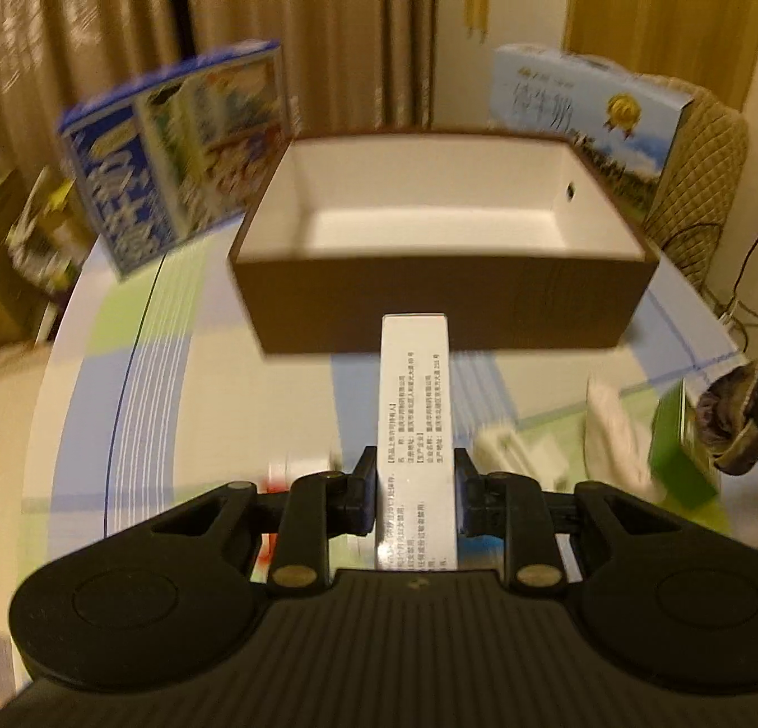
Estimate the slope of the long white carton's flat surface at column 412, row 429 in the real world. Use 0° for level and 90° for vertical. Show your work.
Normal (right, down, forward): (-0.08, -0.49, -0.87)
Up: (-0.04, -0.59, -0.80)
Result: 7 degrees

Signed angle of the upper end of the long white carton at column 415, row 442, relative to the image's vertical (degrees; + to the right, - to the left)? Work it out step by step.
Ends: upper column 413, row 314; lower column 417, row 570
Result: -1

